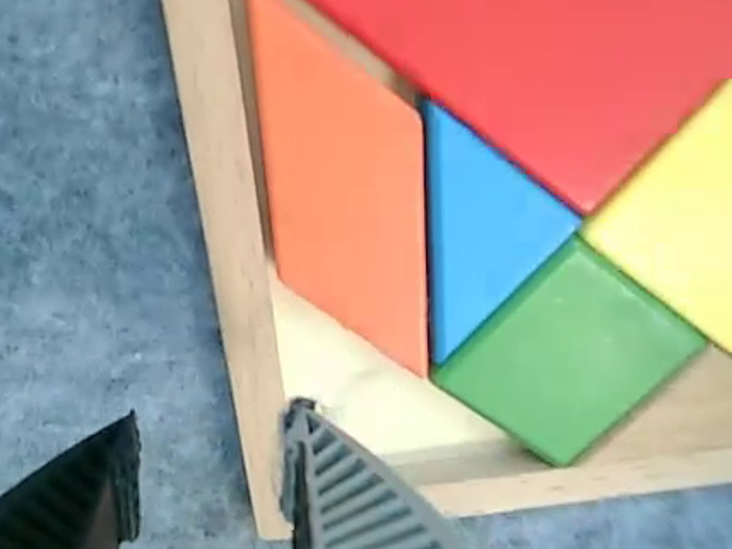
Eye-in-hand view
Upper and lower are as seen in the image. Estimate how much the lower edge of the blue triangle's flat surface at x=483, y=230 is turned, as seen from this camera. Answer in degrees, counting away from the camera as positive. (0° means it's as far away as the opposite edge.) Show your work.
Normal (right, down, forward): x=0.18, y=0.37, z=-0.91
Result: 20

